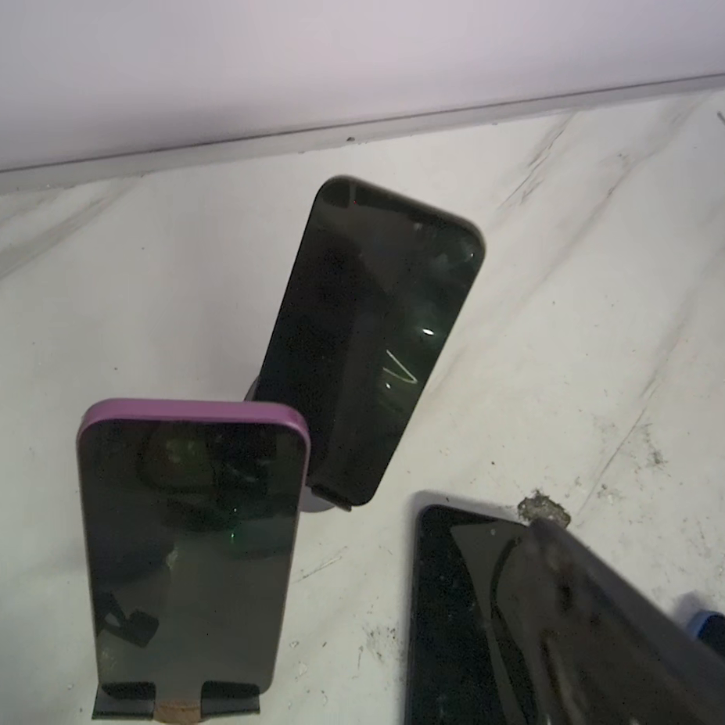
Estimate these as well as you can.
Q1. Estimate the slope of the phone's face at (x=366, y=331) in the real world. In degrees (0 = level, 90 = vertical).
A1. 51°

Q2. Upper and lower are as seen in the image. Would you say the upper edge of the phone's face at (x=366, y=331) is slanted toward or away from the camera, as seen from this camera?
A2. Toward

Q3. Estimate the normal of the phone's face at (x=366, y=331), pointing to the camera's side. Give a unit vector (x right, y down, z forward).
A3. (-0.12, 0.49, -0.86)

